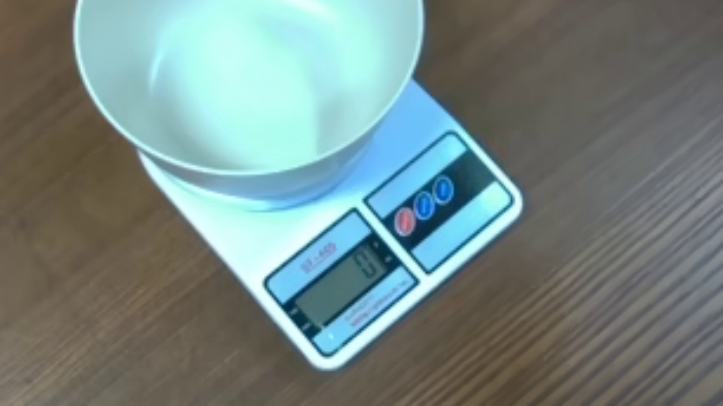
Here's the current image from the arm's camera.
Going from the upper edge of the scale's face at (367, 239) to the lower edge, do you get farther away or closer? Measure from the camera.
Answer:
Closer
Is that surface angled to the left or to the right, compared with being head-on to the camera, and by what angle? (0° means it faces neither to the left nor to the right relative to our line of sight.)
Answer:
Right by 7 deg
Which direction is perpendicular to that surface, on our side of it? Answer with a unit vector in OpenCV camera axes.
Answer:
(0.11, -0.33, -0.94)
